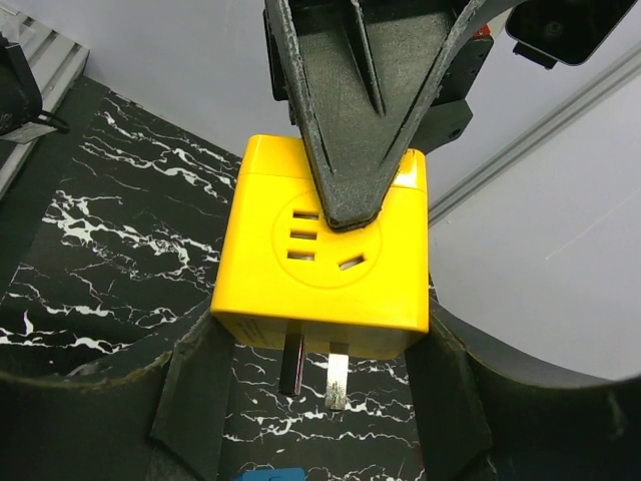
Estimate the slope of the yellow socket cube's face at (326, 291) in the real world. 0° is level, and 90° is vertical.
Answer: 42°.
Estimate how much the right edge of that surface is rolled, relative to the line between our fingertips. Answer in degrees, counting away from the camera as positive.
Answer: 1
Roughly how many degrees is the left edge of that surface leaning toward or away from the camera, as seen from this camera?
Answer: 1° toward.
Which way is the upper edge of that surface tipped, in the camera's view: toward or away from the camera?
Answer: Away.
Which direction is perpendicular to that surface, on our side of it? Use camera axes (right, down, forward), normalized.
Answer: (0.00, -0.38, -0.93)
